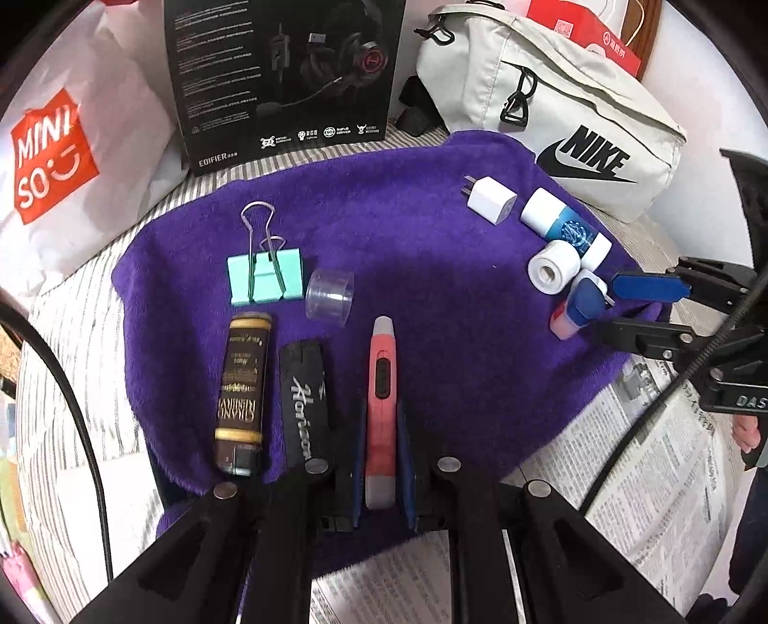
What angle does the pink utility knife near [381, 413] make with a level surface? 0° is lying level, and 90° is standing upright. 4°.
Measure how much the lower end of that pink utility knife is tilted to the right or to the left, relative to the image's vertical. To the left by 2°.
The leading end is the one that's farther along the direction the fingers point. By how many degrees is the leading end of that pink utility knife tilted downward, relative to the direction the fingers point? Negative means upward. -43
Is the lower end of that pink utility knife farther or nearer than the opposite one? Nearer.
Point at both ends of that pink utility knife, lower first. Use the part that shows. [379, 509] and [384, 316]
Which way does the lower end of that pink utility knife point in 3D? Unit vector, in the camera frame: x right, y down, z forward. [-0.02, 0.81, -0.58]
